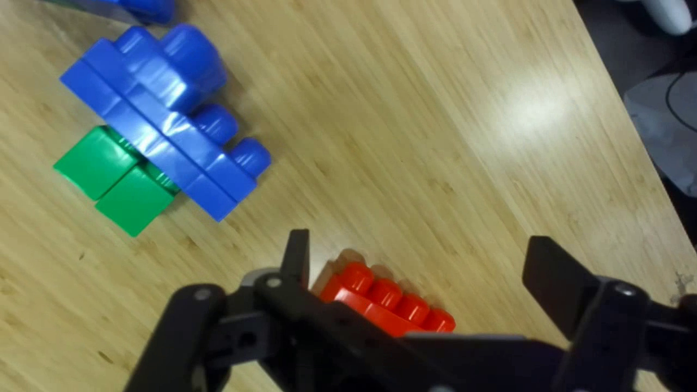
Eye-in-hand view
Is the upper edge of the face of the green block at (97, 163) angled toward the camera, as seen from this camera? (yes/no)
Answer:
Yes
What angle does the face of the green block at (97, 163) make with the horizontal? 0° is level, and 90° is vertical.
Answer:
3 degrees
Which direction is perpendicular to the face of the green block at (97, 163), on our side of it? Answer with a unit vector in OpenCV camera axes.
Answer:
[0.20, 0.22, -0.95]
